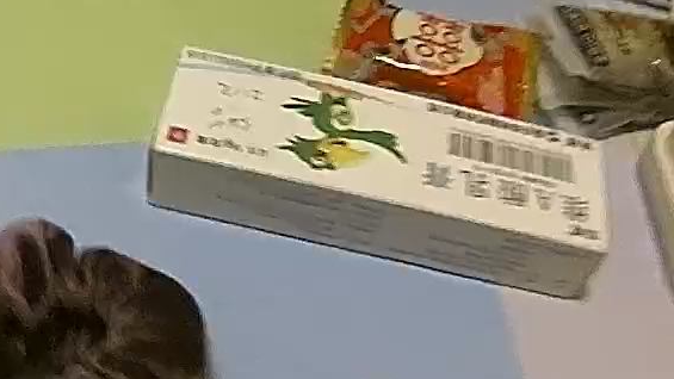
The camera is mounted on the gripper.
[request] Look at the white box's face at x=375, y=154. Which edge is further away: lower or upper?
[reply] upper
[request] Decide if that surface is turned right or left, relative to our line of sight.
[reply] right
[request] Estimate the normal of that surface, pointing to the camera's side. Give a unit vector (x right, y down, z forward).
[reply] [0.20, -0.55, -0.81]
